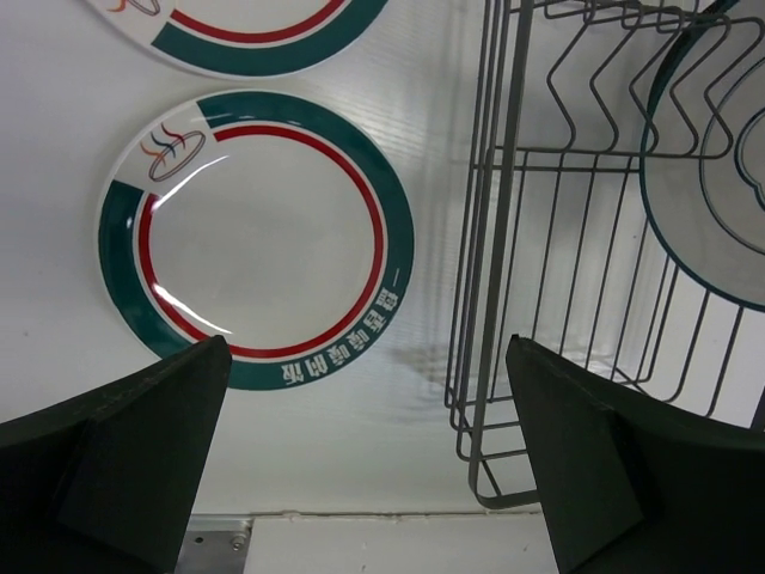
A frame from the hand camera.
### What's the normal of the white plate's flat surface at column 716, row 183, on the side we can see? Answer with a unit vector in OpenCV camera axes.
x=-0.68, y=0.13, z=-0.72

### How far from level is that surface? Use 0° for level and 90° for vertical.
58°

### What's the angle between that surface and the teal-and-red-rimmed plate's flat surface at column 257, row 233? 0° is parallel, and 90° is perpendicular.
58°

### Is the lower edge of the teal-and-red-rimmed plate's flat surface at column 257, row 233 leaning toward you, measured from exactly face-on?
No

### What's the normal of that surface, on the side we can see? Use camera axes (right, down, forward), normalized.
x=0.25, y=0.34, z=-0.91

